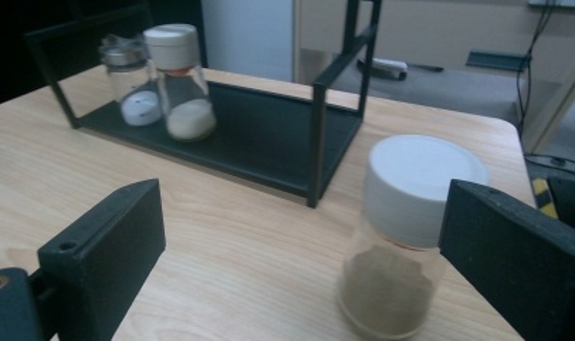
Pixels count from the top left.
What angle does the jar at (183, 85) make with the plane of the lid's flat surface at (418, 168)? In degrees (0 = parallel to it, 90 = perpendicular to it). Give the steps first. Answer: Ends: lower (198, 139); upper (166, 24)
Axis, upper to lower (right, down, forward): x=0.08, y=0.81, z=0.58
Other normal: x=0.02, y=-0.77, z=-0.64
Result: 83 deg.
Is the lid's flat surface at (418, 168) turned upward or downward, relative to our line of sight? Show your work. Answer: Normal (right, down, forward): x=0.02, y=-0.77, z=-0.64
Result: Up.
